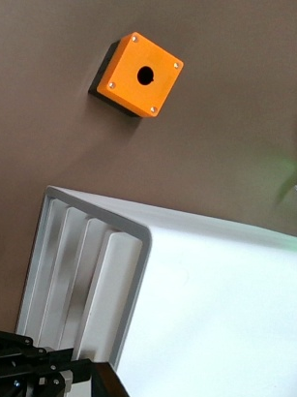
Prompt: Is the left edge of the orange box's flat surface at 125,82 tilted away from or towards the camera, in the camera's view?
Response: Towards the camera.

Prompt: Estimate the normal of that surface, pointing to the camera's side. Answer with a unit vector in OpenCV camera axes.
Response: x=0.48, y=0.18, z=-0.86

